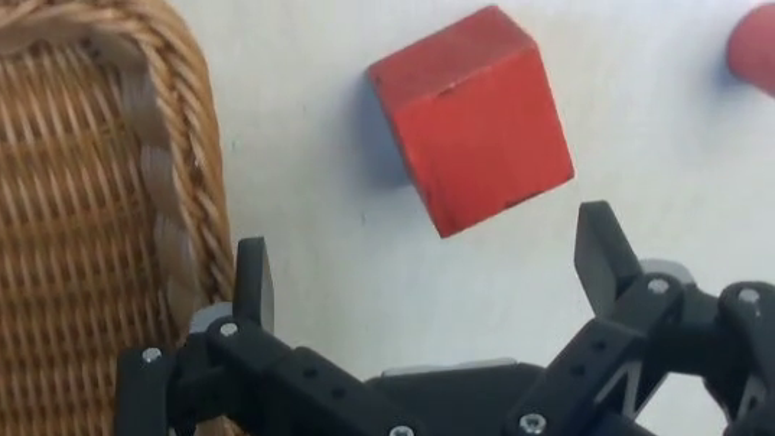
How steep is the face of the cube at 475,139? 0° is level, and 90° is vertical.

6°

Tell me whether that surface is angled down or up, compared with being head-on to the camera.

down

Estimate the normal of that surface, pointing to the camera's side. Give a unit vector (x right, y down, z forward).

(0.12, 0.43, -0.89)

